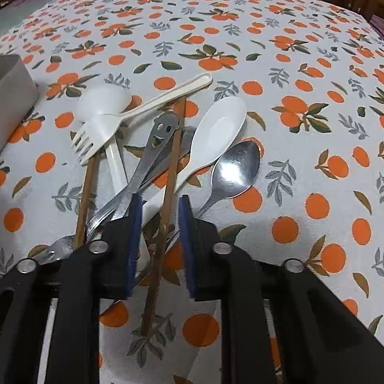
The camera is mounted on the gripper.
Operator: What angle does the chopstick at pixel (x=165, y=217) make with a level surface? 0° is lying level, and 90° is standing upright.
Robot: 3°
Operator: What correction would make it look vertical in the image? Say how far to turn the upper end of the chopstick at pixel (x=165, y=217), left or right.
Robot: Turn it left by 9°
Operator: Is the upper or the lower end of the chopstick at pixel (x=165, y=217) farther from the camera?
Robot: Upper
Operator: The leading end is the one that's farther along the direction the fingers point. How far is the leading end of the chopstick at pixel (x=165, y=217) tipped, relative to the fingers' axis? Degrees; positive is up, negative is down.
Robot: 42
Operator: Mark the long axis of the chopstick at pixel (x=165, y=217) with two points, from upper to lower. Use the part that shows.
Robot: (x=183, y=96) and (x=144, y=336)
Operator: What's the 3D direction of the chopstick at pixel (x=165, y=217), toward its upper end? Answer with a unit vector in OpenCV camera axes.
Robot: (0.09, -0.92, 0.39)
